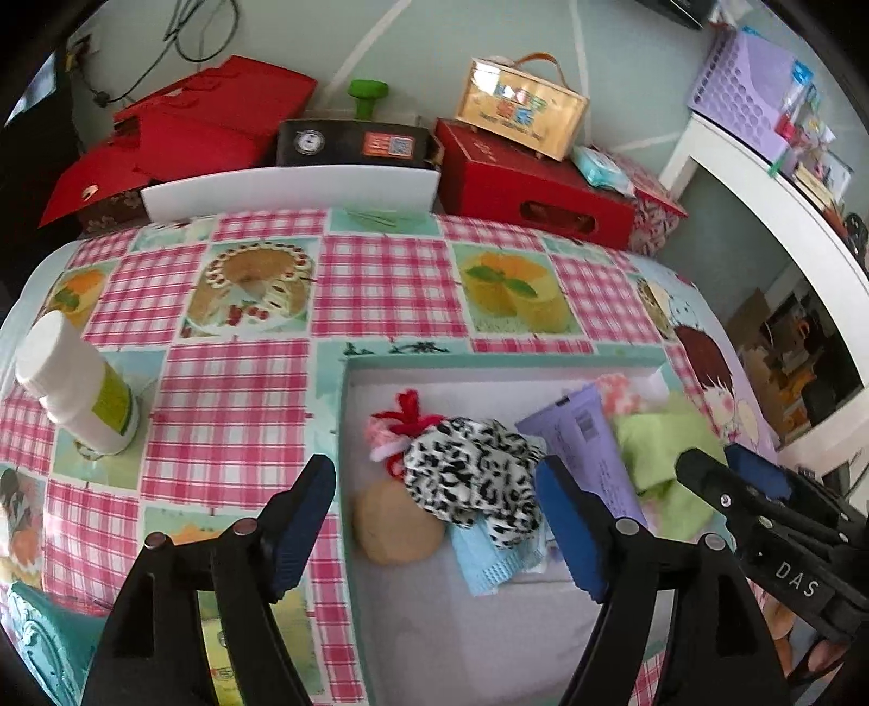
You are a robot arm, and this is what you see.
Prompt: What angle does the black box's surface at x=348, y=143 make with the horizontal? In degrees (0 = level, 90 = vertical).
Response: 70°

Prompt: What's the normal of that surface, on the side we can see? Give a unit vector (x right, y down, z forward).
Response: (0.31, 0.58, -0.76)

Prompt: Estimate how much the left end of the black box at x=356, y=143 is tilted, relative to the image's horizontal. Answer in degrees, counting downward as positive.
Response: -3

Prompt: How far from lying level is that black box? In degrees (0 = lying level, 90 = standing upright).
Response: 4°

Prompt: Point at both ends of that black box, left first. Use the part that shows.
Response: x=276, y=143 and x=436, y=151

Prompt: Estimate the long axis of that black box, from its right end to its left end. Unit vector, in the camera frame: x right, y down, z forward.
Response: (-0.94, 0.05, -0.35)

